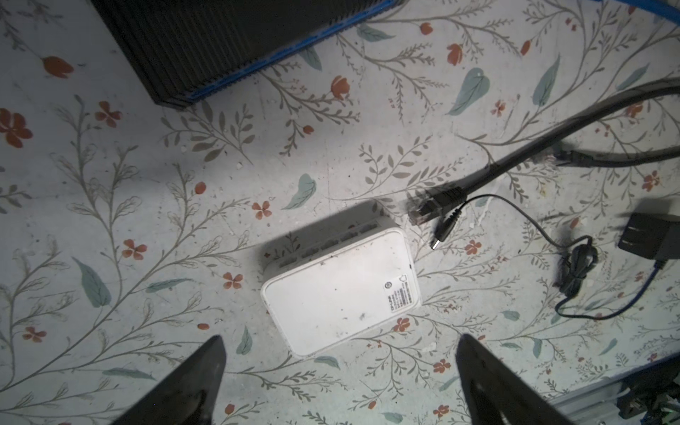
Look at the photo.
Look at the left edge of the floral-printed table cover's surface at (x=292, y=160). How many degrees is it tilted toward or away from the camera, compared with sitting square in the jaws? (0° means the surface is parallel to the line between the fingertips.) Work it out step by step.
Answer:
Normal (right, down, forward): [0.18, 0.32, -0.93]
Line between the fingertips: [1.00, 0.00, 0.01]
Result: Toward by 10°.
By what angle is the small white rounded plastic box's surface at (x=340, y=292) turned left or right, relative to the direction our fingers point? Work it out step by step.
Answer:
Normal (right, down, forward): [0.19, 0.31, -0.93]
Fingers: [-0.01, -0.45, 0.89]
Result: Right by 10°.
